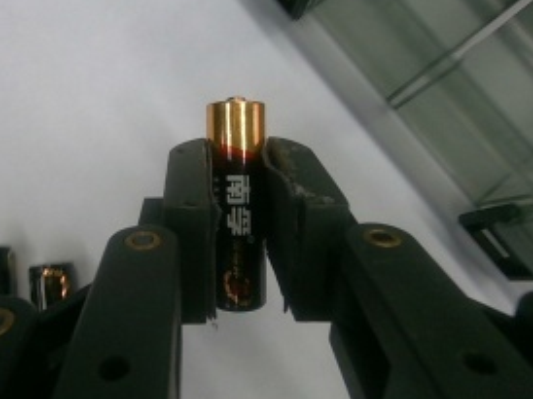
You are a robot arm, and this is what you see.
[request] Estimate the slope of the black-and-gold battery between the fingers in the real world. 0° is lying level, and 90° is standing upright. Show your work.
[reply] Ends: lower column 242, row 310; upper column 237, row 98
Axis, upper to lower (right, down, forward): x=0.02, y=0.99, z=0.14
Up: x=0.18, y=-0.11, z=-0.98
Result: 14°
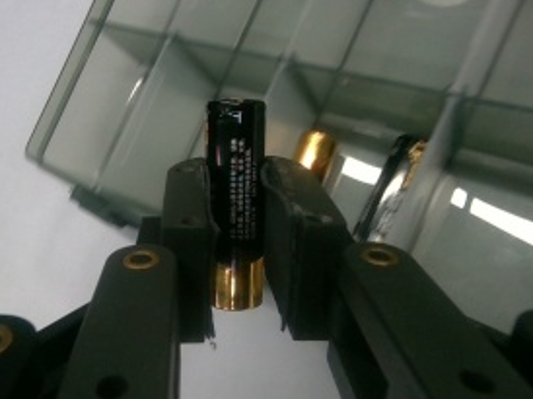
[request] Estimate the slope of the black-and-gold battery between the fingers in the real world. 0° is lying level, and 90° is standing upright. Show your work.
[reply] Ends: lower column 243, row 310; upper column 231, row 99
Axis, upper to lower (right, down, forward): x=0.04, y=0.98, z=0.22
Up: x=-0.35, y=-0.23, z=-0.91
Result: 26°
